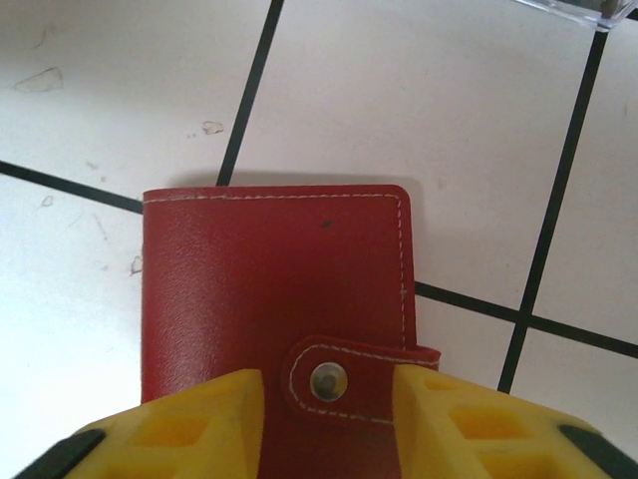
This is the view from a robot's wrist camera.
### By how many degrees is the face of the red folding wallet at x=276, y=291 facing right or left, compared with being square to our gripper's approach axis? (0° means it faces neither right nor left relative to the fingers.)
right by 2 degrees

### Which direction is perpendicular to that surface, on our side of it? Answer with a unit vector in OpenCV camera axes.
[0.01, -0.07, -1.00]

